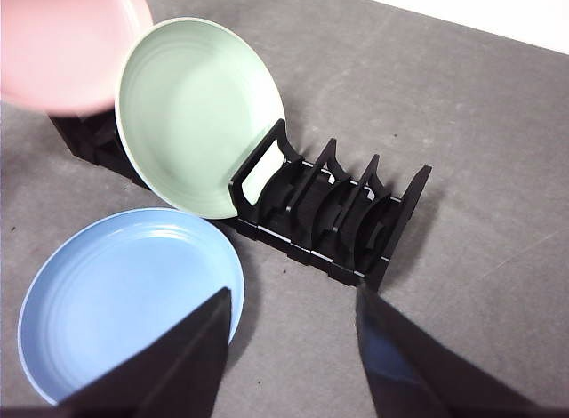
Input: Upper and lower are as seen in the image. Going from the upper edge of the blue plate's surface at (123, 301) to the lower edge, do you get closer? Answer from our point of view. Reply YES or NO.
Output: YES
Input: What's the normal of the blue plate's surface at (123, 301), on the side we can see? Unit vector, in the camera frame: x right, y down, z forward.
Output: [0.01, -0.54, -0.84]
